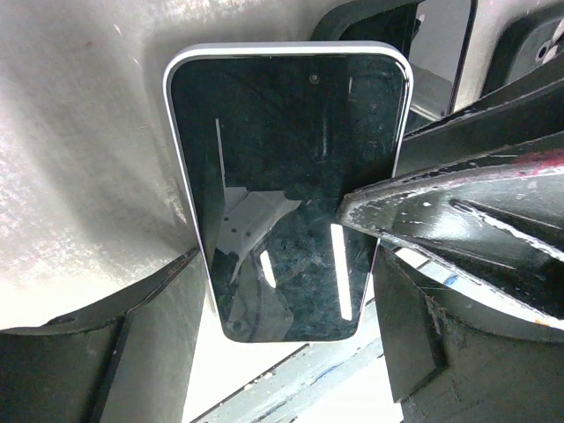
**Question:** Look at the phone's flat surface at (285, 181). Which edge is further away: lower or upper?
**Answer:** Lower

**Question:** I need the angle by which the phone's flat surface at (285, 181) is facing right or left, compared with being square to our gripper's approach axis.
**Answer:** 3° right

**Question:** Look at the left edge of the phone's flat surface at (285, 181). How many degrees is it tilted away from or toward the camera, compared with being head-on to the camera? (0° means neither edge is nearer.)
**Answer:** 2° toward

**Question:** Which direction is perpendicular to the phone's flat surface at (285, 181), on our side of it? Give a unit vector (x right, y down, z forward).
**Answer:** [0.03, 0.62, -0.78]

